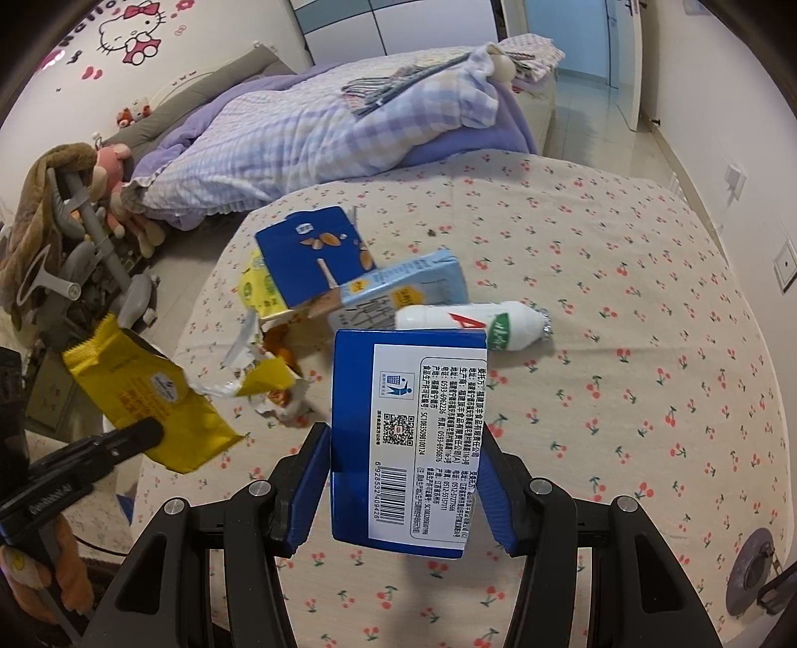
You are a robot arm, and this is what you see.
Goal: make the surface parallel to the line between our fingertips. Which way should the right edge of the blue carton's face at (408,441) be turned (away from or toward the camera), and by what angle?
turn it 16 deg away from the camera
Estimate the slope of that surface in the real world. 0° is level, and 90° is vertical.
27 deg
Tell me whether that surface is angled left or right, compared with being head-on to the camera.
left
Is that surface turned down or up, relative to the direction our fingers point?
up
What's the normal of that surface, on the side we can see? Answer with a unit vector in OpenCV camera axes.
x=-0.28, y=-0.12, z=-0.95
